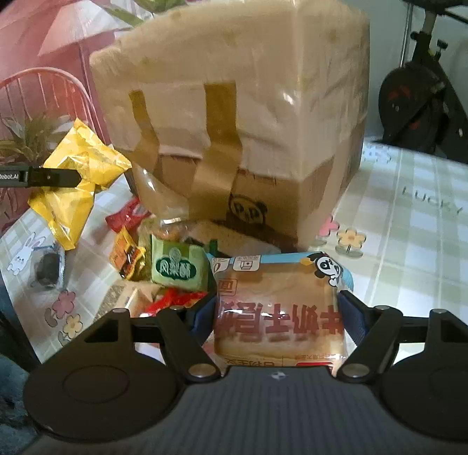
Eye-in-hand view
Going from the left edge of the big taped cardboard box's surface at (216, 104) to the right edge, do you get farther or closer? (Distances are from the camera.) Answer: Closer
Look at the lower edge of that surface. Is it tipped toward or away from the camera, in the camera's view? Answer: Away
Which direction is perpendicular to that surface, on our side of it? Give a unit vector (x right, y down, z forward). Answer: (-0.57, 0.62, -0.54)
